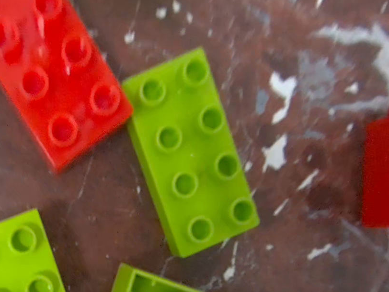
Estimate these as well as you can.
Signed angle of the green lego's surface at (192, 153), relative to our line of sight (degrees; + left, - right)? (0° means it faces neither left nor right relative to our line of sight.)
-25
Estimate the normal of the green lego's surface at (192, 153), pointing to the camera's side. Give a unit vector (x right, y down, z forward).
[0.41, -0.18, -0.89]
